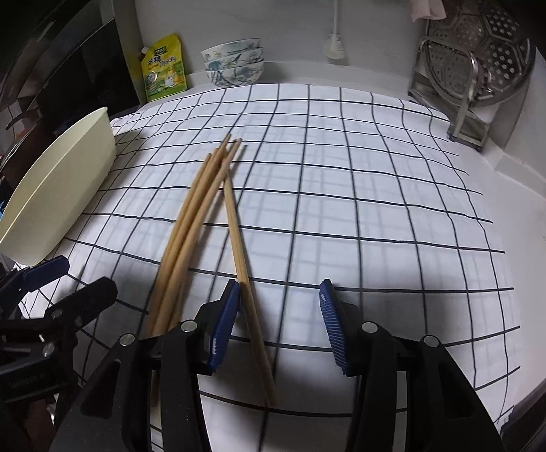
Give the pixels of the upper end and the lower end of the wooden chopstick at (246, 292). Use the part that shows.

(226, 175) and (275, 406)

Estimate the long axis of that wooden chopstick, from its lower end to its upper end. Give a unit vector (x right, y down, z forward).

[-0.24, -0.77, 0.60]

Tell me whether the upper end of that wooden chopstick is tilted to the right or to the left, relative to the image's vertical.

Left

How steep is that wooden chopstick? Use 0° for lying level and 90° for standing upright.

0°

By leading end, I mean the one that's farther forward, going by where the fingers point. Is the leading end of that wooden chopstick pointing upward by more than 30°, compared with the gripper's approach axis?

Yes

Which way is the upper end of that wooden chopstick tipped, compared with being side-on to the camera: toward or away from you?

Away

